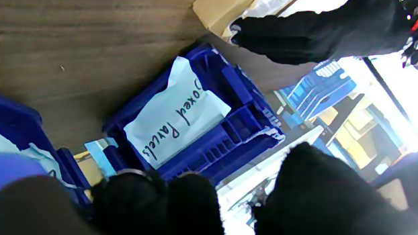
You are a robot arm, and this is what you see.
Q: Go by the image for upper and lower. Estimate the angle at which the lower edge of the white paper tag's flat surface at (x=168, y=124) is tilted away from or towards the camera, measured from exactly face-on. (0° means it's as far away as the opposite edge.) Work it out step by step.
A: Normal (right, down, forward): x=-0.28, y=0.08, z=-0.96
Result: Away by 6 deg
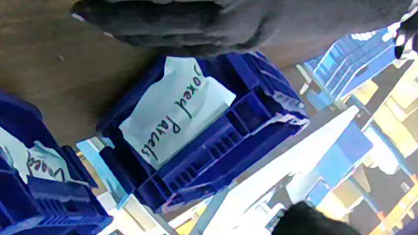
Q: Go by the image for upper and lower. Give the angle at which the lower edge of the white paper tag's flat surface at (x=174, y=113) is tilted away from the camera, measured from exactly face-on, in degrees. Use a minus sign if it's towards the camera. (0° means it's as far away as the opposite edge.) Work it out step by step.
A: Normal (right, down, forward): x=-0.29, y=0.15, z=-0.94
Result: 9
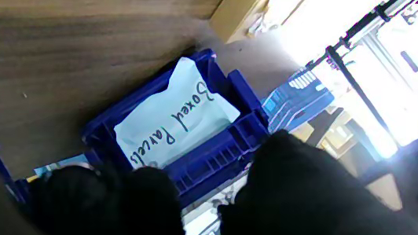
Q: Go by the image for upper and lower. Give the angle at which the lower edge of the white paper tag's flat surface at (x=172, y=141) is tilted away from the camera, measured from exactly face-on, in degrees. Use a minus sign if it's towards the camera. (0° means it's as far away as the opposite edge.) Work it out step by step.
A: Normal (right, down, forward): x=0.07, y=-0.21, z=-0.98
Result: -9
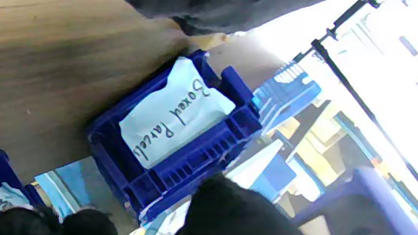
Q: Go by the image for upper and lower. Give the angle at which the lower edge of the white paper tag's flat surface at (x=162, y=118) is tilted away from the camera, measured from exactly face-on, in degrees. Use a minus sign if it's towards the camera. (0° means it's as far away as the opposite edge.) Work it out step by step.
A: Normal (right, down, forward): x=0.12, y=-0.17, z=-0.98
Result: -10
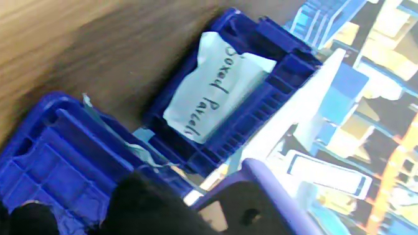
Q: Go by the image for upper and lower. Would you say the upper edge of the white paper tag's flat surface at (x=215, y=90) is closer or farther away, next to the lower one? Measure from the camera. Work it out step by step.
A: Normal (right, down, forward): x=-0.14, y=0.22, z=-0.97
Result: Closer
